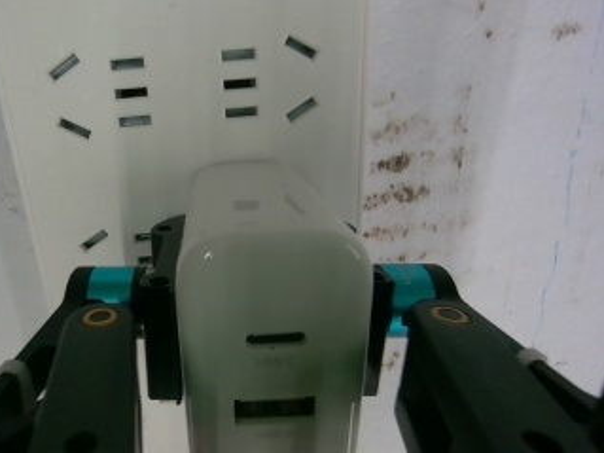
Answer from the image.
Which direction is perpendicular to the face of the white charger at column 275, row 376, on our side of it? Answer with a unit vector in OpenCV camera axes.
x=0.25, y=0.31, z=-0.92
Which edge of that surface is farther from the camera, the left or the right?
the right edge
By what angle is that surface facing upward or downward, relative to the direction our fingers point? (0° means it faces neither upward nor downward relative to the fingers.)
0 deg
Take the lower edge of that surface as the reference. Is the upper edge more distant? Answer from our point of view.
no
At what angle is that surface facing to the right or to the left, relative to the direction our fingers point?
to the right by 2 deg
